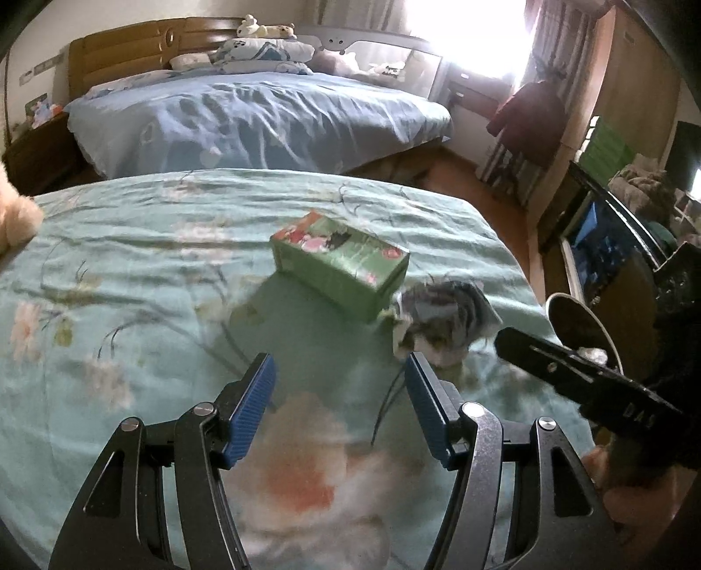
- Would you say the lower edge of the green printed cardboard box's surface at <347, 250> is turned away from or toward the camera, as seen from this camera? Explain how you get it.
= Normal (right, down, forward): [0.04, -0.69, -0.72]
Result: Toward.
